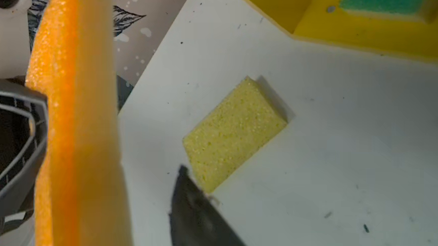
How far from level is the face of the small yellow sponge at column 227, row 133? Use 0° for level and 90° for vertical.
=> 1 degree.
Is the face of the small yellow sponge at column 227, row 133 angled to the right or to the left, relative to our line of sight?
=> Left.
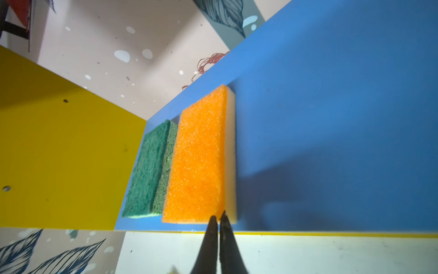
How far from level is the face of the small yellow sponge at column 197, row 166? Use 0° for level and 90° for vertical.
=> 1 degree.
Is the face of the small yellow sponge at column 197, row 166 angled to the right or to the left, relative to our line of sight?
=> Left.
